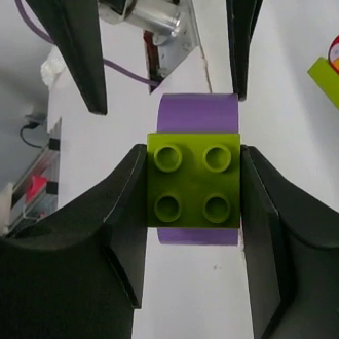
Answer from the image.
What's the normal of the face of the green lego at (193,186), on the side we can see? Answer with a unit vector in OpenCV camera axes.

(-0.13, 0.11, -0.99)

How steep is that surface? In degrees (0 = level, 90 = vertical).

51°

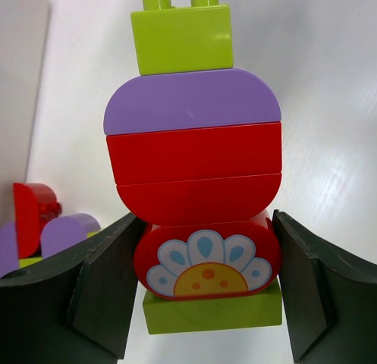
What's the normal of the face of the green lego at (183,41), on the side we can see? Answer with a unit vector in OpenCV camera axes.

(-0.03, 0.34, -0.94)

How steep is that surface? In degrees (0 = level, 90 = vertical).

22°

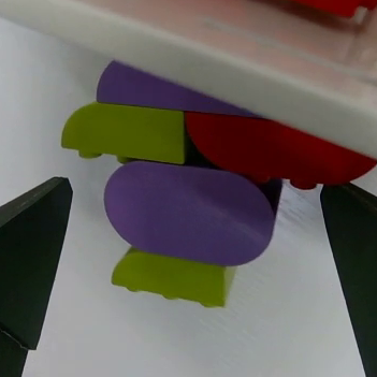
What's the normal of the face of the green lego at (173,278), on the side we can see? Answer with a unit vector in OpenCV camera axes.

(-0.29, 0.38, -0.88)

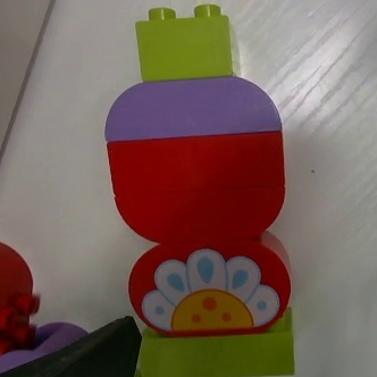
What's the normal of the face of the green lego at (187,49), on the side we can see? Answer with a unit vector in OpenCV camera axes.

(-0.21, 0.09, -0.97)

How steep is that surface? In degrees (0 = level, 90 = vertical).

1°

